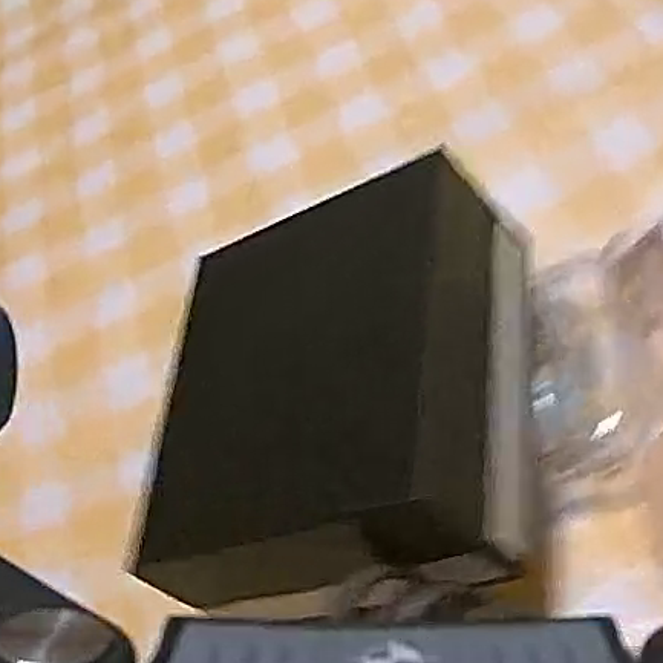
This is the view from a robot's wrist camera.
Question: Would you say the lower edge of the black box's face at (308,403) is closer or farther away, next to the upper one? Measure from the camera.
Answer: Closer.

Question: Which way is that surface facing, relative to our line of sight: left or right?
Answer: Left.

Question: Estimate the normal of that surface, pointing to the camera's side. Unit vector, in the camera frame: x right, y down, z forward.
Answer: x=-0.59, y=-0.51, z=-0.63

